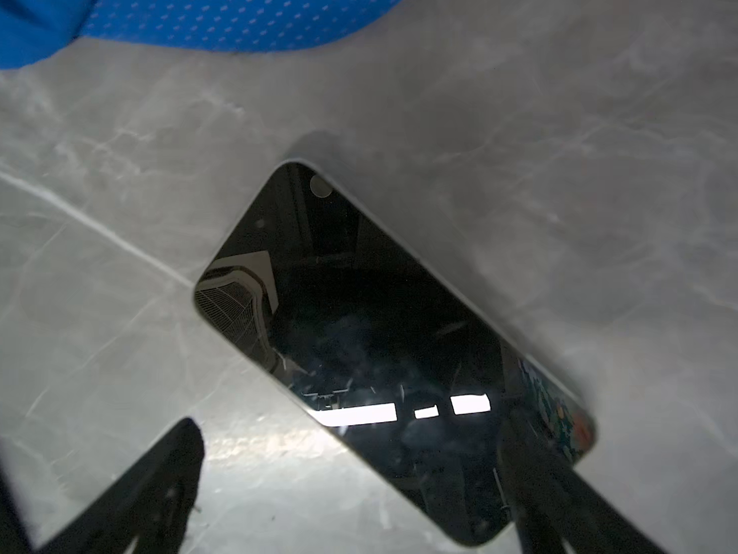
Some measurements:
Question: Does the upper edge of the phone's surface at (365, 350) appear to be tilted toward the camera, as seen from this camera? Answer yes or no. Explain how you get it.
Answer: Normal (right, down, forward): x=-0.04, y=0.22, z=-0.97
Result: Yes.

